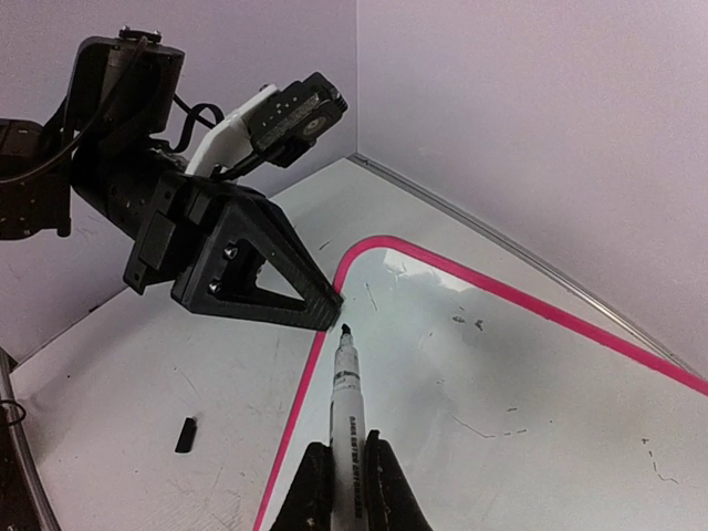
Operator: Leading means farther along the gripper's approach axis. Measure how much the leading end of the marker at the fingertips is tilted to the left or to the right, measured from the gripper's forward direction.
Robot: 0 deg.
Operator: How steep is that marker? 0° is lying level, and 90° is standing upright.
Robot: 21 deg.
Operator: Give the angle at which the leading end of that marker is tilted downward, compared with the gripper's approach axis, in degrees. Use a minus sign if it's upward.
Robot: 0
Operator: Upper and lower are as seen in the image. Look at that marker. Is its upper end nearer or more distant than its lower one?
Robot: More distant.
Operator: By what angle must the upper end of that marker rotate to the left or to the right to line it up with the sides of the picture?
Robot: Turn it 1 deg right.
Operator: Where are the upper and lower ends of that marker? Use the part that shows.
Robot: (347, 324) and (349, 530)
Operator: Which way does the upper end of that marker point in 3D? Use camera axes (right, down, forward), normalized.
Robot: [-0.02, -0.45, 0.90]
